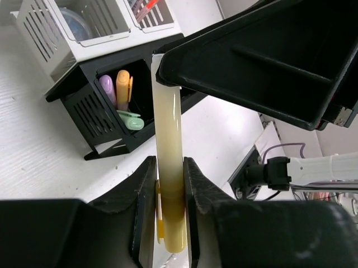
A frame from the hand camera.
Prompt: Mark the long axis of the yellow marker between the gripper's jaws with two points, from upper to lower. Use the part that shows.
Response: (164, 54) and (176, 252)

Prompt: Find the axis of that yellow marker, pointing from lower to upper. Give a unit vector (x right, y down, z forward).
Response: (-0.04, -0.97, -0.22)

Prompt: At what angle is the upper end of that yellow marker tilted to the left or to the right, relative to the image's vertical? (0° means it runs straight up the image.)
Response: to the left by 3°

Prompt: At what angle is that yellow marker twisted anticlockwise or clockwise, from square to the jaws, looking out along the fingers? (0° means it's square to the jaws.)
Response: anticlockwise by 2°

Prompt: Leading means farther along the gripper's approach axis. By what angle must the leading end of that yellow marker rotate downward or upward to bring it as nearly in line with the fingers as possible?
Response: turn it downward by 53°

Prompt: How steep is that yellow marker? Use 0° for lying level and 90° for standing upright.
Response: 16°

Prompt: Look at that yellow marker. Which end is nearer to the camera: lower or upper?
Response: the upper end

